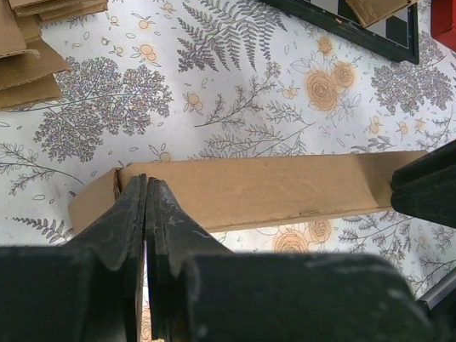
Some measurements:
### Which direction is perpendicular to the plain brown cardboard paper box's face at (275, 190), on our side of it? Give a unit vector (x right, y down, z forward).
[0.50, -0.25, -0.83]

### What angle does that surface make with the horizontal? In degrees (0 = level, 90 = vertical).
7°

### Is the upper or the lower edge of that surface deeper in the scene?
upper

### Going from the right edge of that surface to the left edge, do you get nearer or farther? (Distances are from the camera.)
nearer

